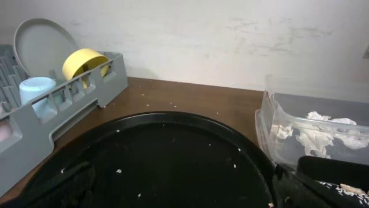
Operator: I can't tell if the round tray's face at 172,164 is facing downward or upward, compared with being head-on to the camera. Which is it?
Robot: Up.
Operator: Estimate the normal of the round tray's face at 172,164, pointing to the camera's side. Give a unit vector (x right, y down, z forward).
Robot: (0.01, -0.87, -0.49)
